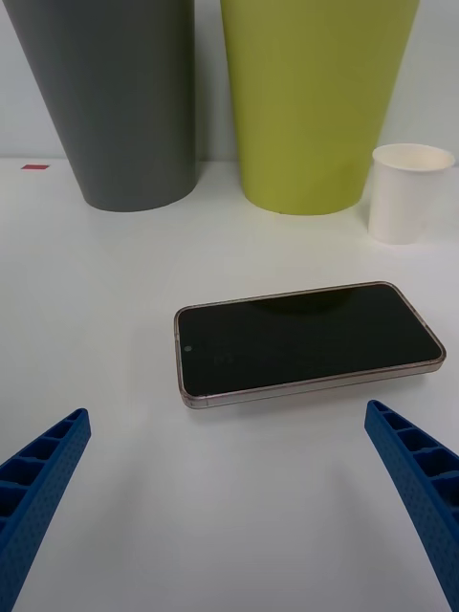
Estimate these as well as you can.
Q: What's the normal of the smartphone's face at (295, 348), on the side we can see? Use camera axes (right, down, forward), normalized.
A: x=-0.03, y=-0.75, z=-0.67
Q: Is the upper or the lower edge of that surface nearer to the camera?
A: Lower.
